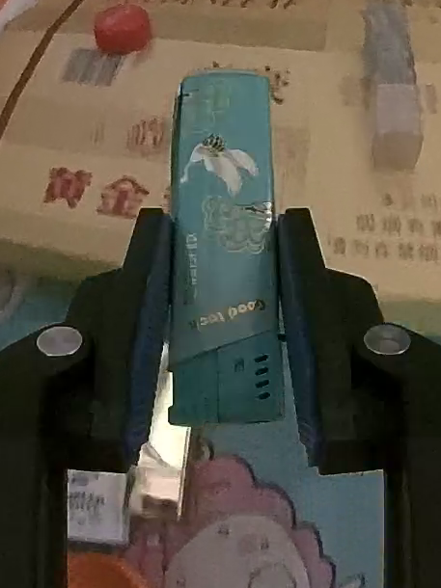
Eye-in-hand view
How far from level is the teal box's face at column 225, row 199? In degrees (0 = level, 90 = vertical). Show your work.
Normal (right, down, forward): [0.01, -0.26, -0.96]
Up: [-0.12, -0.42, -0.90]
Result: 12 degrees
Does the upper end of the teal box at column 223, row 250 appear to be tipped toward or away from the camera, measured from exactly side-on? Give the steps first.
Ends: upper column 223, row 69; lower column 223, row 428
Axis, lower to upper (right, down, forward): [0.00, -0.97, 0.24]
Result: away from the camera
